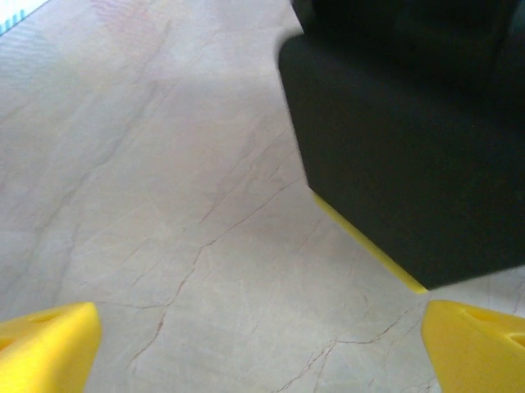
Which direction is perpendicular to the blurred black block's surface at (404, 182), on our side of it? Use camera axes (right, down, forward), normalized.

x=-0.81, y=0.48, z=-0.34

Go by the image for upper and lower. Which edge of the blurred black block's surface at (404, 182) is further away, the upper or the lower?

Lower

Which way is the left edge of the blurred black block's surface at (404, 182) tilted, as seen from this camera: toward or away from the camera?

Away

